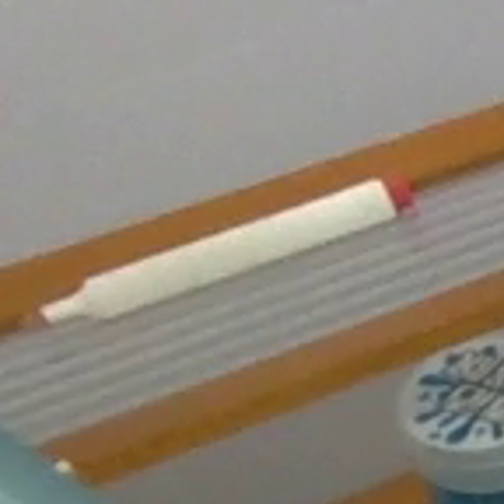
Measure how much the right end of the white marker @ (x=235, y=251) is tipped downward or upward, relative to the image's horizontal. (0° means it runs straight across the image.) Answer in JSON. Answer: {"direction": "up", "degrees": 19}
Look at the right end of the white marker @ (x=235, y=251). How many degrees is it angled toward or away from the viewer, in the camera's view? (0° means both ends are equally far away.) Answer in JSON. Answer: {"direction": "toward", "degrees": 1}
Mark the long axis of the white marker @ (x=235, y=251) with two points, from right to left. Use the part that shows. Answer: (x=410, y=189) and (x=41, y=319)
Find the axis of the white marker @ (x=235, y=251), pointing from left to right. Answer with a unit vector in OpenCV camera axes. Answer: [0.92, -0.40, -0.01]
